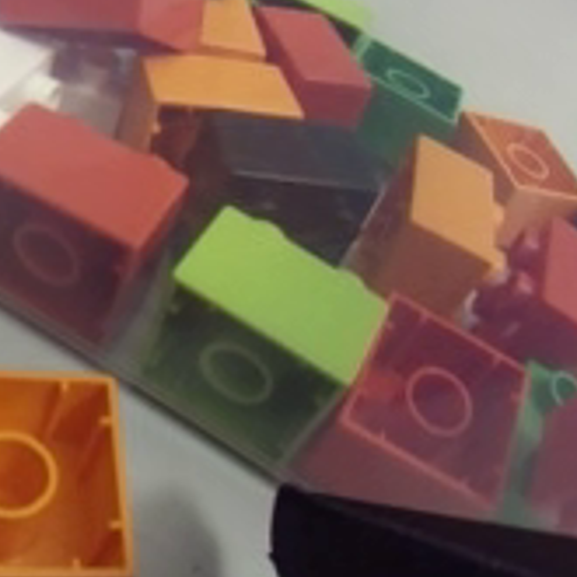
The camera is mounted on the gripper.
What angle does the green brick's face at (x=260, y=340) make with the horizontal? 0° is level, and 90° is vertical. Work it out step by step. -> Normal (right, down, forward): x=-0.39, y=0.60, z=-0.70
Up: x=0.38, y=-0.65, z=-0.66
Result: 85°.
